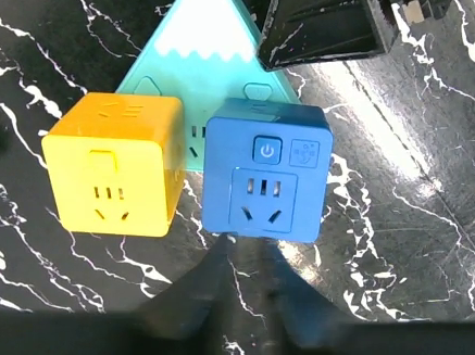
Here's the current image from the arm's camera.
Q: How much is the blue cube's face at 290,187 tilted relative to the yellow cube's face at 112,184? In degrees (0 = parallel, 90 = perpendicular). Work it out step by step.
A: Normal (right, down, forward): [-0.10, 0.28, -0.95]
Other normal: [-0.02, 0.47, -0.88]
Result: 13°
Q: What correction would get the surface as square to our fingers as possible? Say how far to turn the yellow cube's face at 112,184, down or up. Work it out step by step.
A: Normal (right, down, forward): [-0.02, 0.47, -0.88]
Fingers: [0.03, -0.74, 0.67]
Result: turn it 20° down
